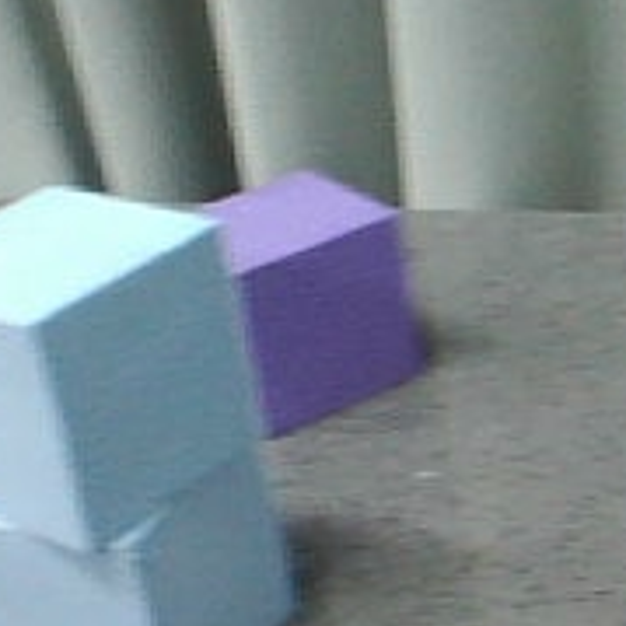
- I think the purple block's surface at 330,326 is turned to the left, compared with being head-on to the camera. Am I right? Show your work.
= Normal (right, down, forward): x=0.50, y=0.29, z=-0.81
Result: no
